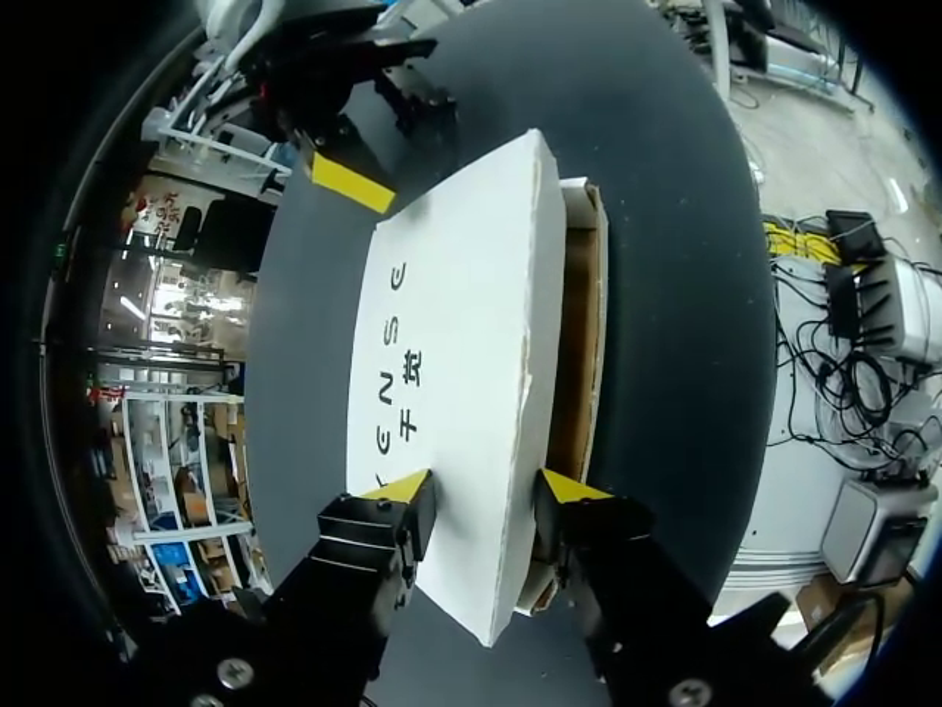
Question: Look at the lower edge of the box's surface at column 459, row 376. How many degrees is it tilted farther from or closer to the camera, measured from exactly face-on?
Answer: 3° closer to the camera

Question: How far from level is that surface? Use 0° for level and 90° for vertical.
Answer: 12°

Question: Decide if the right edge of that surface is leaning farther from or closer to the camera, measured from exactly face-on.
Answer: closer to the camera

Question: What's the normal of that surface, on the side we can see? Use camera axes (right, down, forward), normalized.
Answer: x=-0.72, y=-0.09, z=-0.69

